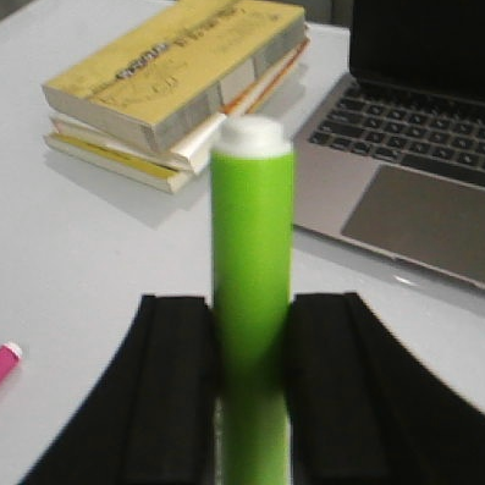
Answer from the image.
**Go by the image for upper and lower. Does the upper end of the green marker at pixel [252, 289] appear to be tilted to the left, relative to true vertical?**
No.

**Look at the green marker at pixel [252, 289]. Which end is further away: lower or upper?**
The lower end.

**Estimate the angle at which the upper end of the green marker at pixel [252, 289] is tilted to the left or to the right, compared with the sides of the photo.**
0°.

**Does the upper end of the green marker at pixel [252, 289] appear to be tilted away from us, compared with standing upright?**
Yes.

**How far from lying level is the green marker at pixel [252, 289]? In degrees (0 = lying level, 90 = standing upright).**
66°.

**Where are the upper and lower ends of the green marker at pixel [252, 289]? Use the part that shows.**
[251, 116] and [253, 484]

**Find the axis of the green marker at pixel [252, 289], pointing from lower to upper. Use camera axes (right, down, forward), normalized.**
[-0.01, -0.91, -0.41]

